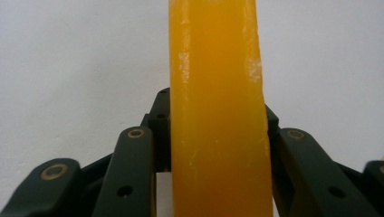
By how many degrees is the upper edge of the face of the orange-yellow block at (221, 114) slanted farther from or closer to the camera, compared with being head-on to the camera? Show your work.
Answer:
Normal (right, down, forward): x=-0.01, y=-0.08, z=-1.00
Result: 3° farther.
